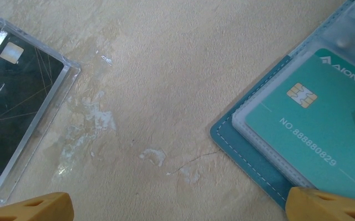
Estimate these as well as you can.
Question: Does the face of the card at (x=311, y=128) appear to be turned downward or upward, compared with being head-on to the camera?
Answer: up

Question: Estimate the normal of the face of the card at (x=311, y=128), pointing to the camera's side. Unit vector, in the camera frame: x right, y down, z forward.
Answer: (-0.27, -0.30, -0.91)

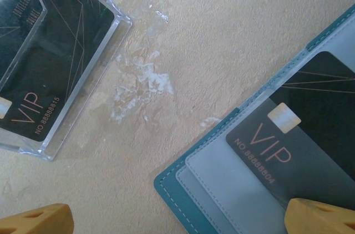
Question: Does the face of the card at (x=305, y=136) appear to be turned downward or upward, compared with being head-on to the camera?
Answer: up

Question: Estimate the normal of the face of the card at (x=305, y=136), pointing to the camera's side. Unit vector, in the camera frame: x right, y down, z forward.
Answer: (-0.24, -0.23, -0.94)

